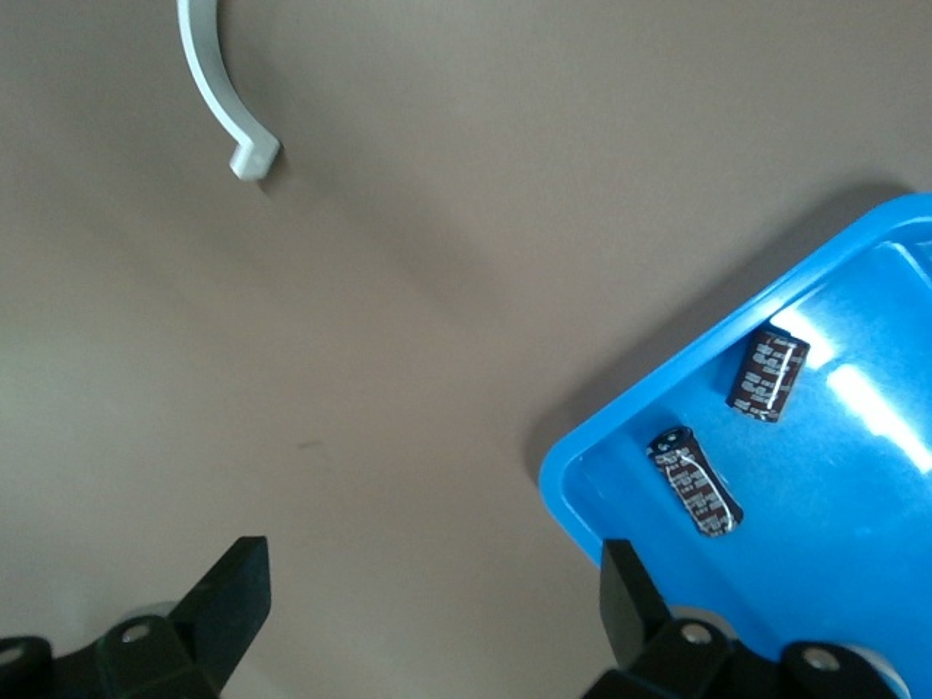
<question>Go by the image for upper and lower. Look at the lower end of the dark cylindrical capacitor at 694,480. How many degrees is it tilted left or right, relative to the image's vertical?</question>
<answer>32 deg right</answer>
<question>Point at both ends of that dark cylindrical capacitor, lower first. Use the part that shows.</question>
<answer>727,533 and 663,432</answer>
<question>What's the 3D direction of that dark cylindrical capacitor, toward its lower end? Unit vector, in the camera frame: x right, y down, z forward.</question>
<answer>(0.55, 0.83, 0.06)</answer>
